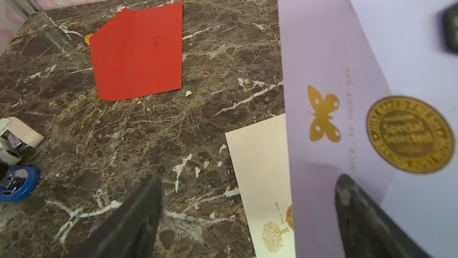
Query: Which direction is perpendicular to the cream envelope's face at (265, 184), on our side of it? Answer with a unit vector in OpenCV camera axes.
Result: x=-0.09, y=-0.40, z=-0.91
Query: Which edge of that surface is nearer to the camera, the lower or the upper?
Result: lower
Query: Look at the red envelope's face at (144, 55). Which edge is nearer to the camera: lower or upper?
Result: lower
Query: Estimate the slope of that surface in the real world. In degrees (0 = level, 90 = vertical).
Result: 2°
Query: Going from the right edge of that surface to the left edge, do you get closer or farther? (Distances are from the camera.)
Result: farther
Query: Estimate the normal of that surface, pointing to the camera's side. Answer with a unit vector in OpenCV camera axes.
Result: x=-0.10, y=-0.39, z=-0.92
